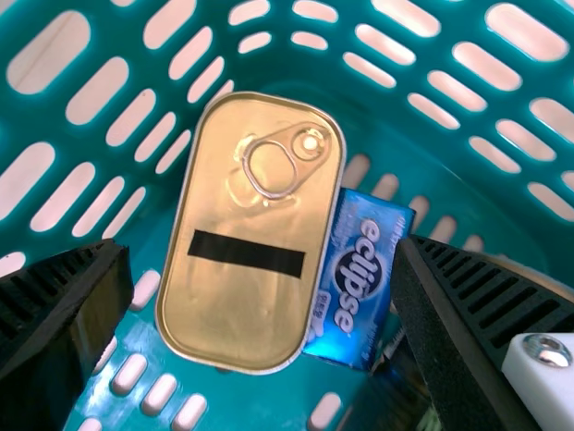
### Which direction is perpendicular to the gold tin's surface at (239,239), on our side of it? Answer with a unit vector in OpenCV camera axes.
x=0.05, y=-0.04, z=-1.00

